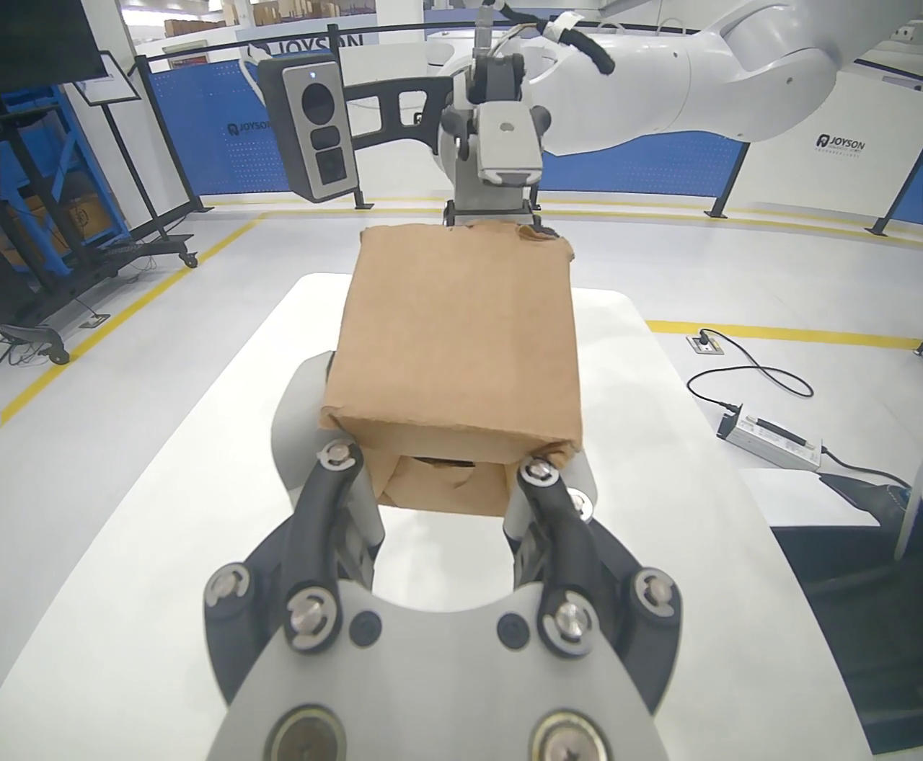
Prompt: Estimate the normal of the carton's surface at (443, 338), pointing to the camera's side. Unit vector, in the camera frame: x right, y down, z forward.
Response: (0.09, -0.51, -0.86)

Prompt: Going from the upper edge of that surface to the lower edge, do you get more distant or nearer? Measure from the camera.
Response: nearer

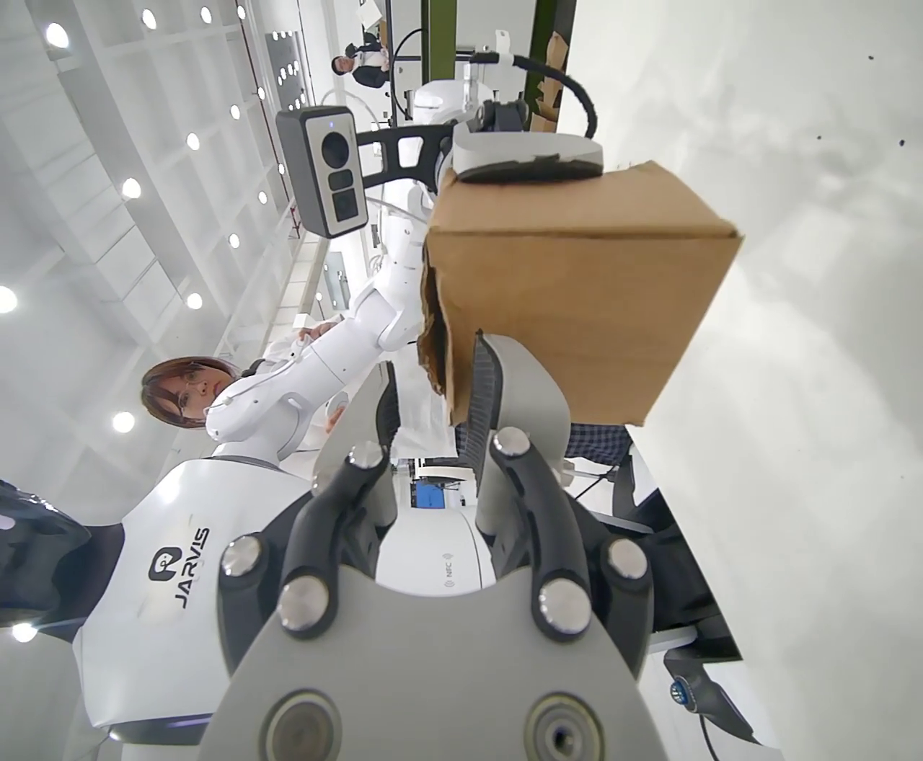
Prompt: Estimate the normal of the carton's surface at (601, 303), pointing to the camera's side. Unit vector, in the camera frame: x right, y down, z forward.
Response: (-0.05, 0.69, -0.72)

